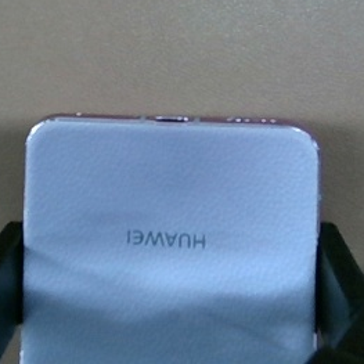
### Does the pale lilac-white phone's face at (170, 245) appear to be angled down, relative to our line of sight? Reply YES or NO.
YES

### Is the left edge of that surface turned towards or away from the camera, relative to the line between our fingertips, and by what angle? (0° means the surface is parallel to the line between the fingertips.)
3° away

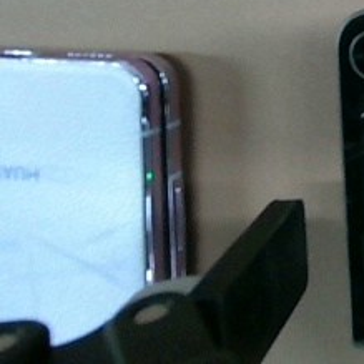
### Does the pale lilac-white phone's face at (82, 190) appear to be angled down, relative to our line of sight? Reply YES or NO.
YES

